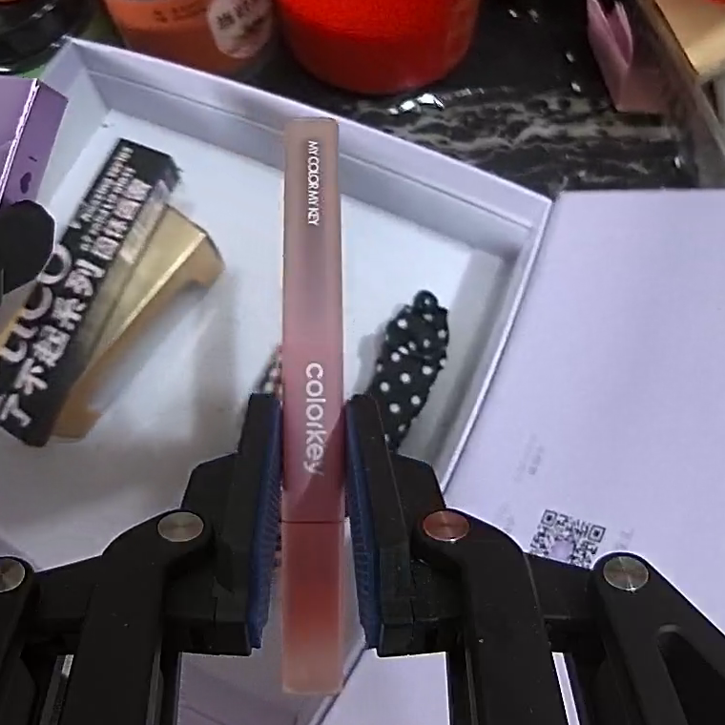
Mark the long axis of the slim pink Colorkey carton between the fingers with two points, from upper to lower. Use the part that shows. [311, 118] and [314, 693]
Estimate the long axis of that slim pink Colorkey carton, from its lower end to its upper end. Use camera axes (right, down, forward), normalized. x=-0.02, y=-0.99, z=0.11
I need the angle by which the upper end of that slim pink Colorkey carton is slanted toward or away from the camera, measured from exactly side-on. away by 3°
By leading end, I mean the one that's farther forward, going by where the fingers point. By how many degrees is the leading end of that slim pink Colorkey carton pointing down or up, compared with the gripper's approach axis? up by 58°
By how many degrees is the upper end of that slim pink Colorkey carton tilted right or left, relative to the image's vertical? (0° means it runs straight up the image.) 0°
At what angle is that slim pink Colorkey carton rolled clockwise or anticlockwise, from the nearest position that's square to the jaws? 0°
